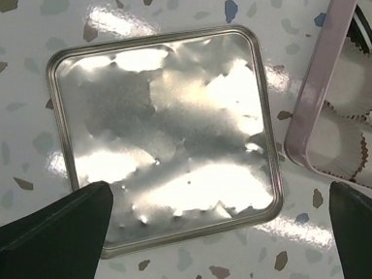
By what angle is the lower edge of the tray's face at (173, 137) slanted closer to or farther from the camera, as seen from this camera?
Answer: Farther by 5 degrees
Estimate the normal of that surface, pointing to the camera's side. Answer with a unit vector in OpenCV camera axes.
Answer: [0.04, 0.10, -0.99]
